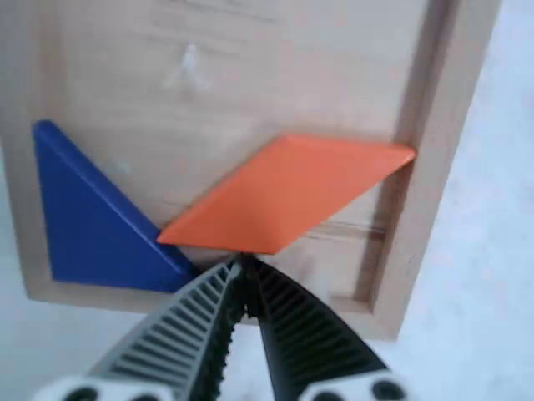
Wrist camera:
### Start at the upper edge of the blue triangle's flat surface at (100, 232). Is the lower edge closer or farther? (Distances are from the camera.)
Farther

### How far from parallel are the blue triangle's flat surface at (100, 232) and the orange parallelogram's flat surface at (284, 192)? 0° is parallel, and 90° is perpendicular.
3°

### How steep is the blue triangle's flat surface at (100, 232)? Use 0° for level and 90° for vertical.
2°

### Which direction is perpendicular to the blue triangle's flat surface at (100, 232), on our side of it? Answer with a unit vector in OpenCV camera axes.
(-0.06, 0.37, -0.93)

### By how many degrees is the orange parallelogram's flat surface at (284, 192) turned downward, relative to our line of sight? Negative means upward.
22

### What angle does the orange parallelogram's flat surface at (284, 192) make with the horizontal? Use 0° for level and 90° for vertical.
2°

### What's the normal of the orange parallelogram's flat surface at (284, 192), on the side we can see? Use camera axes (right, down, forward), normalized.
(-0.03, 0.40, -0.92)

